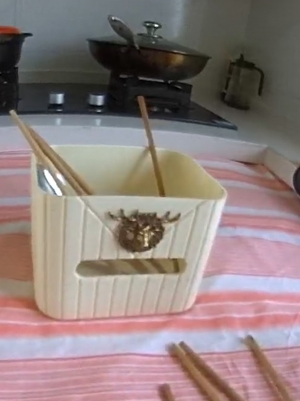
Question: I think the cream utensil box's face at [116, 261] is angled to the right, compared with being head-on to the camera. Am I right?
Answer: yes

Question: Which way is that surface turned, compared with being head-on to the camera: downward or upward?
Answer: down

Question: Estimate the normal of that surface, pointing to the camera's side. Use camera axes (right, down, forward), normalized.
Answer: (0.27, 0.45, -0.85)

